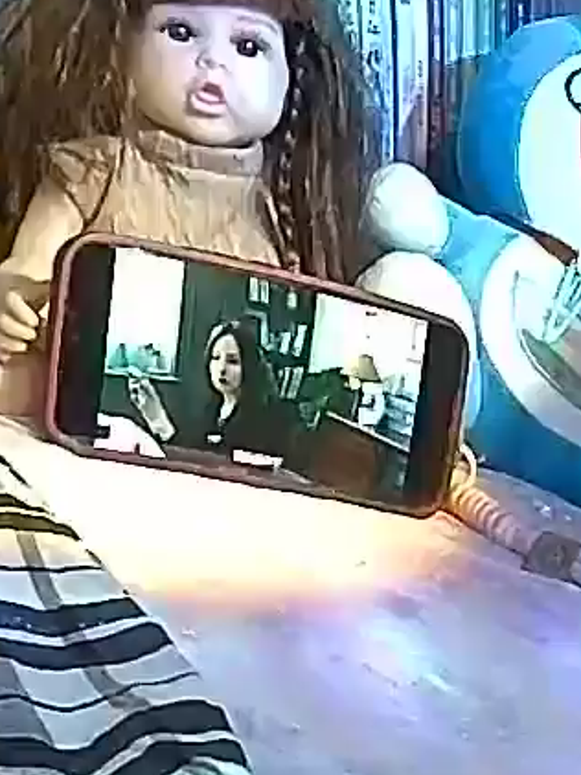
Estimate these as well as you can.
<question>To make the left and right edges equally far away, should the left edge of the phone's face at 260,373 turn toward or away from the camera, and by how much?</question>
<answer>turn it away from the camera by 23°</answer>
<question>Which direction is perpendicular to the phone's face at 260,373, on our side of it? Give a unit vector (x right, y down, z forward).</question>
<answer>(0.41, 0.09, -0.91)</answer>
